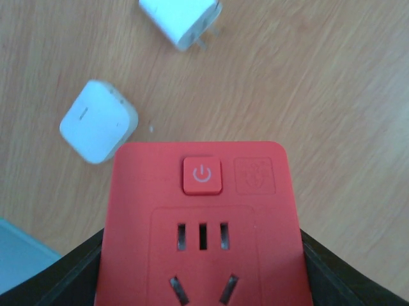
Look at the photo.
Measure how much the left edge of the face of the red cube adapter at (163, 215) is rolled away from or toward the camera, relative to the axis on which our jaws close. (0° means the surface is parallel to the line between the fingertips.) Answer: 2 degrees toward
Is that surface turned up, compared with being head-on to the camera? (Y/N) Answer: Y
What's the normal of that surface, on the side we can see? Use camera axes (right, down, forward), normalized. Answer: x=0.04, y=-0.40, z=-0.92
